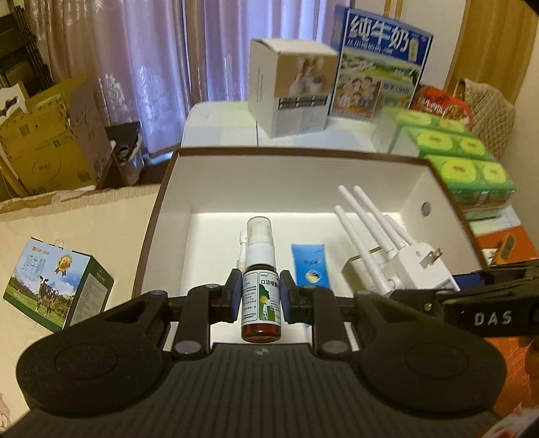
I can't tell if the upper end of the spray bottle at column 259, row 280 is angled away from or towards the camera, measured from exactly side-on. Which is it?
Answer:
away
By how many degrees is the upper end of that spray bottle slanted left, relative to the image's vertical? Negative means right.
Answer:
1
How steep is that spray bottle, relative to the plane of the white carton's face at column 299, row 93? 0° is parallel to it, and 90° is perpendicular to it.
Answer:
65°
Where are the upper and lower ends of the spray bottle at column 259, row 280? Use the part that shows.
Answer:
column 258, row 216 and column 261, row 343
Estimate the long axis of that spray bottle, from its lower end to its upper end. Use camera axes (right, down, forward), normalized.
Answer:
[-0.05, -0.60, 0.80]
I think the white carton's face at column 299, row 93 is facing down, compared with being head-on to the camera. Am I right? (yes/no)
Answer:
yes
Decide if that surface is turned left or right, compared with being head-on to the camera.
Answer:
right
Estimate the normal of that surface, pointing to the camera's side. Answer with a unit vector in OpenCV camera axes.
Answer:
[0.37, 0.75, -0.55]
